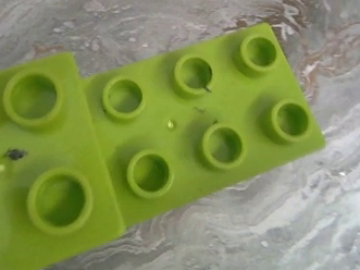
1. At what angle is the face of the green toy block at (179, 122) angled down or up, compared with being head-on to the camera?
10° up.
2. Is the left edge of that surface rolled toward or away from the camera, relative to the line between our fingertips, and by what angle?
9° toward.
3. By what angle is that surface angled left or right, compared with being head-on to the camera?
11° right.
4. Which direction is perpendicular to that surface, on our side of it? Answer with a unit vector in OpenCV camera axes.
[0.20, -0.14, -0.97]
